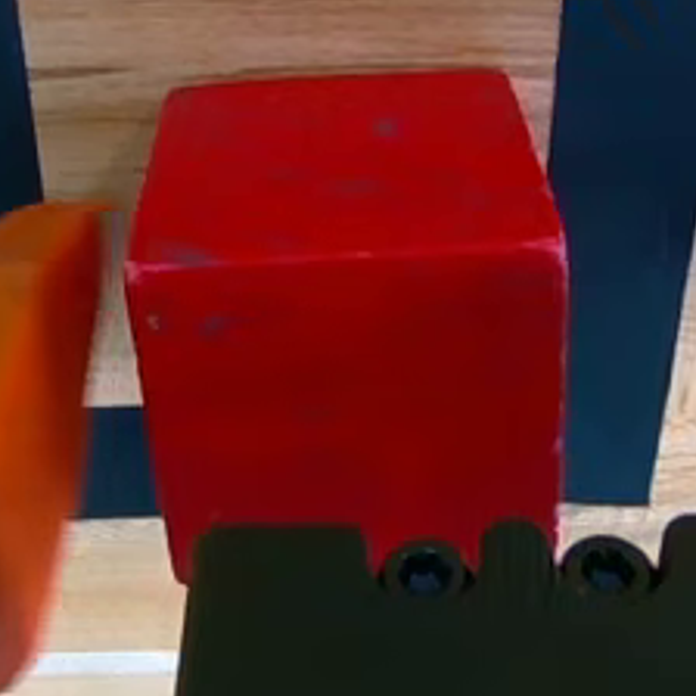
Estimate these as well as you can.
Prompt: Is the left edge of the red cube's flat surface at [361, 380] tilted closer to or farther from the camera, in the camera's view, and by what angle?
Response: Closer by 2 degrees

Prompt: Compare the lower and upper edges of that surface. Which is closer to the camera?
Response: Upper

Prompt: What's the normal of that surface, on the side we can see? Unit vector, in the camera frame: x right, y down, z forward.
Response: (0.02, 0.57, -0.82)

